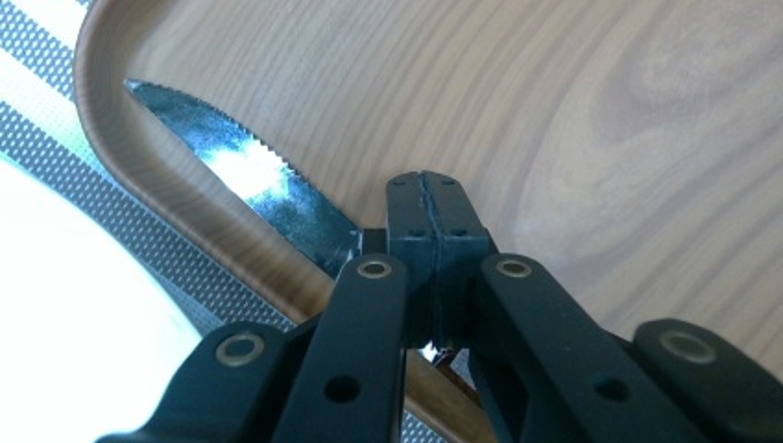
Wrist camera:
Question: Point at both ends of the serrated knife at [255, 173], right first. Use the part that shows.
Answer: [352, 256] and [138, 72]

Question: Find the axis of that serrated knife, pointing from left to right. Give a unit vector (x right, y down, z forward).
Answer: x=0.75, y=0.65, z=0.04

